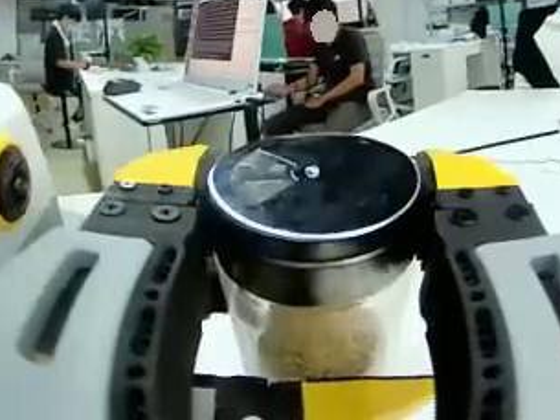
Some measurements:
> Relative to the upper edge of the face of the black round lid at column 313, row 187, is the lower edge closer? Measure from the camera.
Yes.
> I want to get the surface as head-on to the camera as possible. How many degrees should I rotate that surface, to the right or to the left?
Turn it left by 3 degrees.
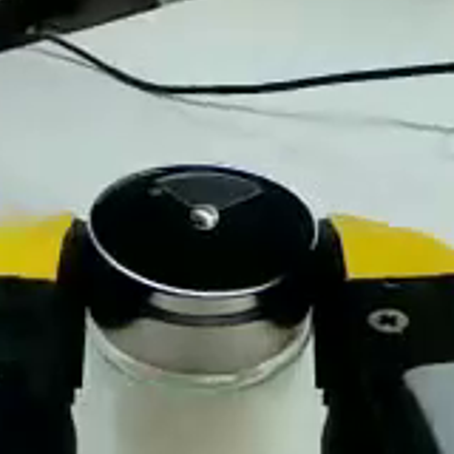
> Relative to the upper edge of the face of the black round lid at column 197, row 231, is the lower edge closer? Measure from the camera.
Yes.
